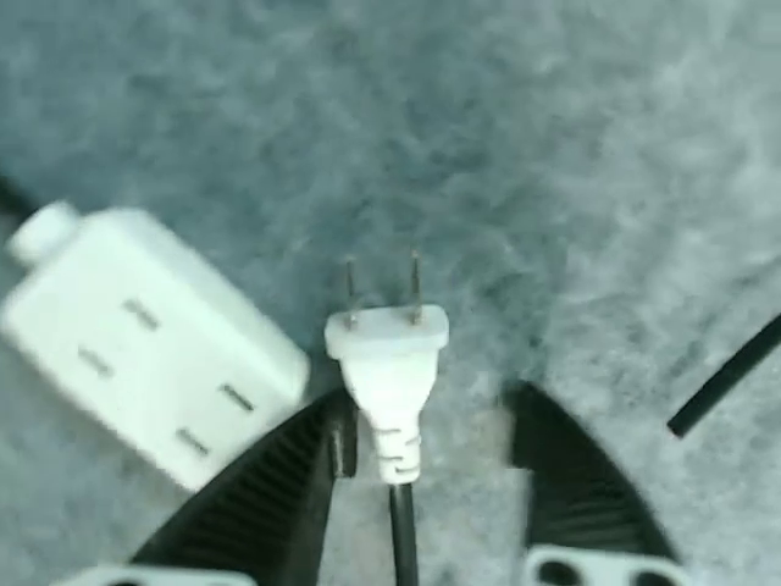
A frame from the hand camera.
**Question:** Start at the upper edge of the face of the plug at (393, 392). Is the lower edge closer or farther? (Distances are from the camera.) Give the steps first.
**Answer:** Normal (right, down, forward): [0.04, 0.38, -0.92]
Result: farther

